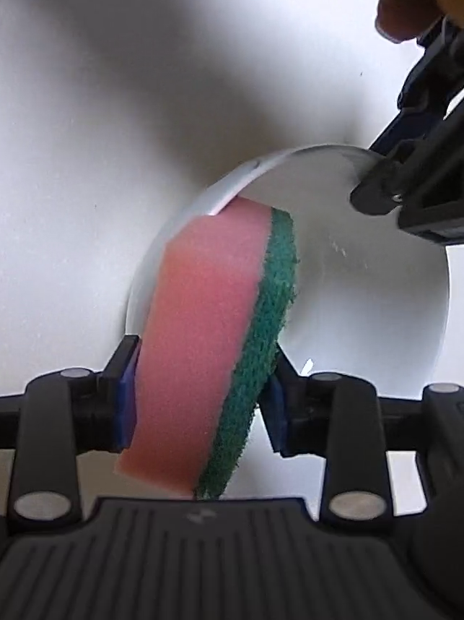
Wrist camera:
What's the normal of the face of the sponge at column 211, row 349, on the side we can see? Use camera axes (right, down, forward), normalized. (-0.07, 0.09, -0.99)
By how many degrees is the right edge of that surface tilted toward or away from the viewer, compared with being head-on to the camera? 7° toward
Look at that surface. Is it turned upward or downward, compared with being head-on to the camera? down
